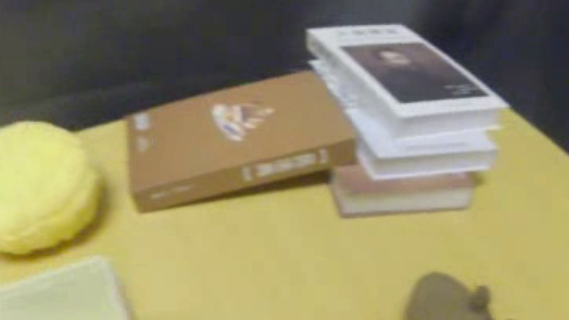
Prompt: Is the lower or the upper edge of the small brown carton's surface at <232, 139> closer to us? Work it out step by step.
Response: Normal (right, down, forward): (-0.10, -0.76, -0.64)
Result: lower

